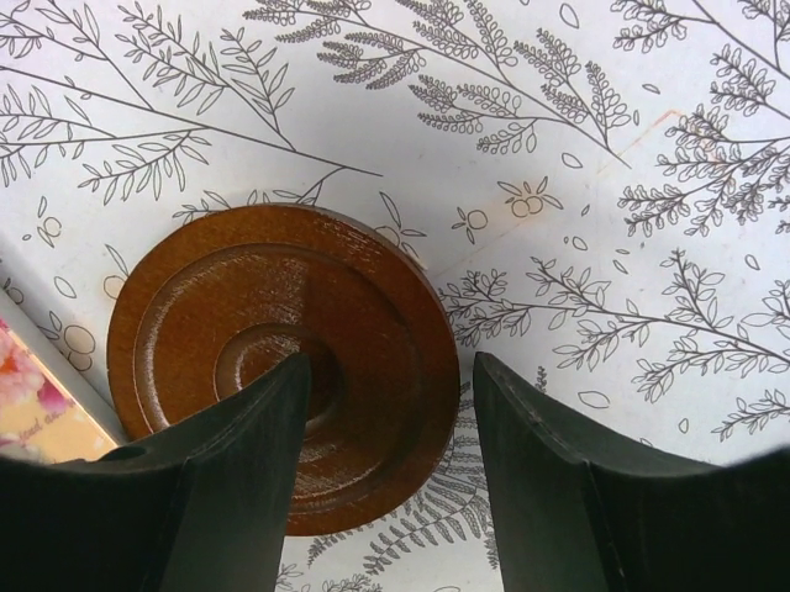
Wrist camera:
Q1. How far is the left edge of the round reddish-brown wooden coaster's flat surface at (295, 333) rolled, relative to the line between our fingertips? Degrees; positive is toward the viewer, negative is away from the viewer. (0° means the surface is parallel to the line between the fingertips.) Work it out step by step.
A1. Normal (right, down, forward): [-0.06, 0.27, -0.96]
Line between the fingertips: [1.00, 0.00, -0.01]
Result: -3

